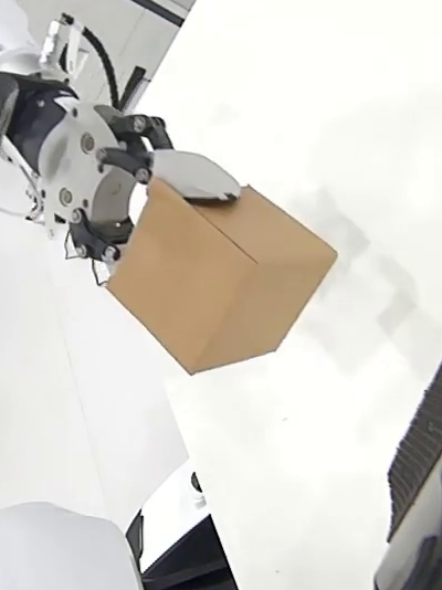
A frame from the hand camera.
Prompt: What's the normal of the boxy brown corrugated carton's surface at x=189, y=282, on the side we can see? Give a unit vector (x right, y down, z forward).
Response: [-0.60, 0.14, -0.79]

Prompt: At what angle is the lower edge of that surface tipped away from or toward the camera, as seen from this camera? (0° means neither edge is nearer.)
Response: away by 10°

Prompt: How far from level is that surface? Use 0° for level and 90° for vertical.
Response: 21°

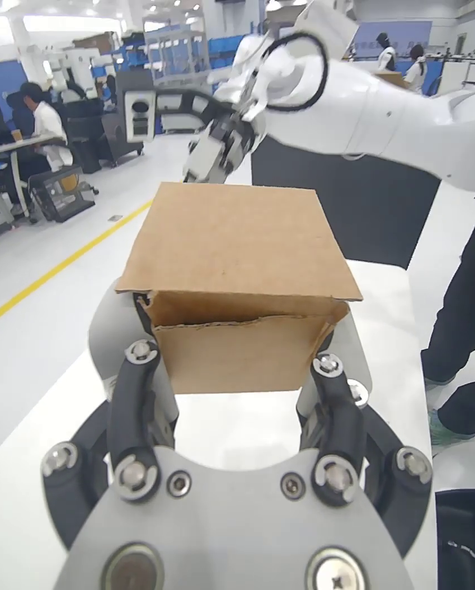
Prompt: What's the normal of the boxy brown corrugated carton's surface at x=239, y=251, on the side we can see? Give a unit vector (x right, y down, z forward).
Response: [0.05, -0.65, -0.75]

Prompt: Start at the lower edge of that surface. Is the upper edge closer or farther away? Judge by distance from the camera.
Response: farther away

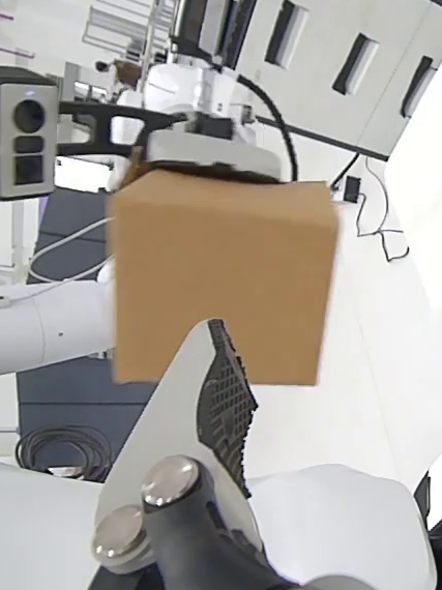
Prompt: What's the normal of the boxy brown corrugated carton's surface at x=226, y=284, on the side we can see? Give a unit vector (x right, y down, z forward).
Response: [-0.17, 0.42, -0.89]

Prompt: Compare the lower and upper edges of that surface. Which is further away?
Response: lower

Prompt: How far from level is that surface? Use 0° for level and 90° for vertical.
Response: 73°

